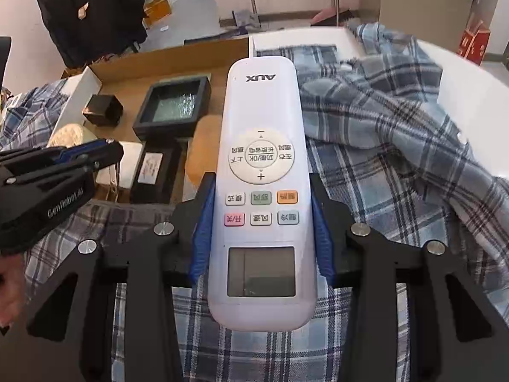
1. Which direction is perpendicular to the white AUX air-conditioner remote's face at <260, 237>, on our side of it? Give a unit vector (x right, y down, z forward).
x=-0.14, y=-0.31, z=-0.94
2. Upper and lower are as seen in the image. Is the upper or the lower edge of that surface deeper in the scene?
upper
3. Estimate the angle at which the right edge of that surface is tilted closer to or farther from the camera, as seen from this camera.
closer by 7 degrees
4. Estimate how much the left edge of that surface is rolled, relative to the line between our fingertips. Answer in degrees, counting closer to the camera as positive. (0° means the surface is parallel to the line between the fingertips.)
-7
